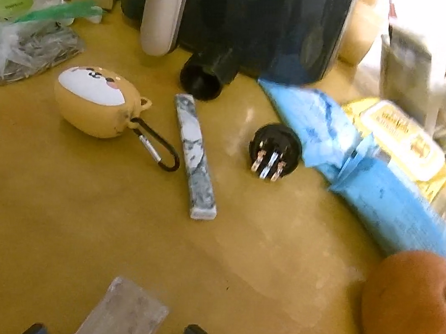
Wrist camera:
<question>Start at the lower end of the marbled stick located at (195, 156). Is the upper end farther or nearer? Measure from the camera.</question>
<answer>Farther</answer>
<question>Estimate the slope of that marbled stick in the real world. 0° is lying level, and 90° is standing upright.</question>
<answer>0°</answer>
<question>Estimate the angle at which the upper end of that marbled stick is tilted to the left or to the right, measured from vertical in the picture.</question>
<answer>10° left</answer>
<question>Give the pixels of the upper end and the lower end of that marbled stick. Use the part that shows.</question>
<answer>(182, 93) and (205, 220)</answer>
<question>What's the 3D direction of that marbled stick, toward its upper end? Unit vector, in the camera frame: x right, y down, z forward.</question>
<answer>x=-0.16, y=-0.76, z=0.63</answer>
